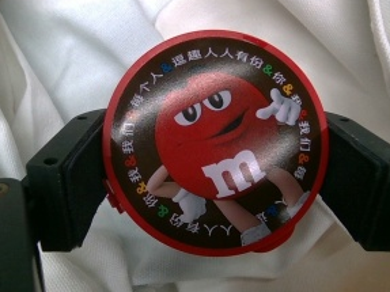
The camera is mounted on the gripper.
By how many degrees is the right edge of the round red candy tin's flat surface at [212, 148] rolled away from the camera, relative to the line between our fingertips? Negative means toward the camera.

0

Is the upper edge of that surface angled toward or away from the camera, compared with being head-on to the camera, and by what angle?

2° toward the camera

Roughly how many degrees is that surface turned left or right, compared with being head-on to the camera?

5° right

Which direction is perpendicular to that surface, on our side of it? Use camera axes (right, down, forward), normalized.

(0.02, 0.02, -1.00)

